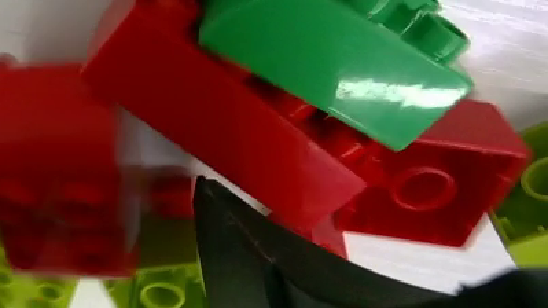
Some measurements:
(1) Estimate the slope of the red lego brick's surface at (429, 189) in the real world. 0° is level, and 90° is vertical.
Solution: 5 degrees
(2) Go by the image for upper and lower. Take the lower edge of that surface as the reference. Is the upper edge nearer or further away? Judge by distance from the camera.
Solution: Nearer
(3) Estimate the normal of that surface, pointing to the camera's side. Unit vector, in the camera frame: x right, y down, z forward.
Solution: (-0.04, 0.60, -0.80)
